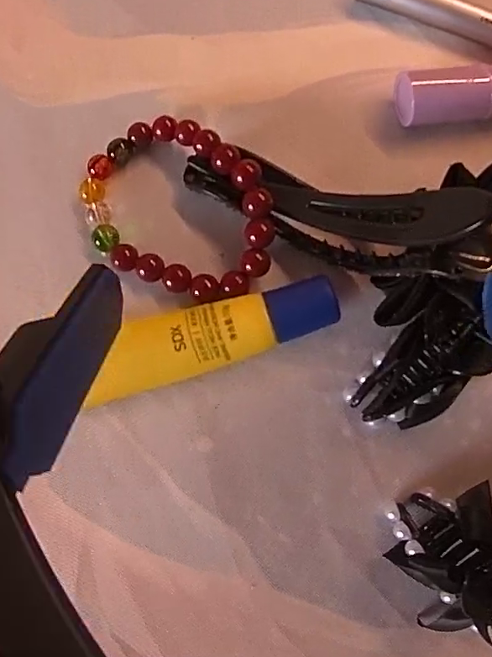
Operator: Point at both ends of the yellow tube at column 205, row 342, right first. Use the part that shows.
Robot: column 335, row 292 and column 73, row 384
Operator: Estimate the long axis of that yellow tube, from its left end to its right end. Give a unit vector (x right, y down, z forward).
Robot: [0.93, -0.36, -0.04]
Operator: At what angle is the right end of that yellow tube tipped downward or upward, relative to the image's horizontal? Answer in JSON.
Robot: {"direction": "up", "degrees": 19}
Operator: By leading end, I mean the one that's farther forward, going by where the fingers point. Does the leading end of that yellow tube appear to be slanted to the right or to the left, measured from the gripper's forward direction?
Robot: Right
